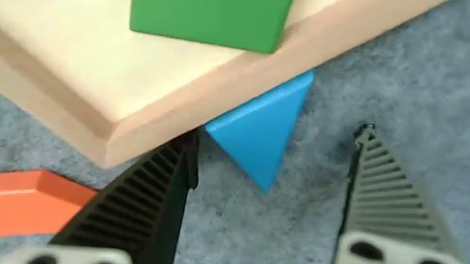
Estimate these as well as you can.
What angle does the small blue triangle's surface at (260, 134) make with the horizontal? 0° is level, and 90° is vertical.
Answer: 1°
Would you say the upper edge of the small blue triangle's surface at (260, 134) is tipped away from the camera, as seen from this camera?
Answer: no
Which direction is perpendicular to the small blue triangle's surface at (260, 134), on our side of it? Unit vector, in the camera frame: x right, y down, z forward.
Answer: (0.06, 0.67, -0.74)
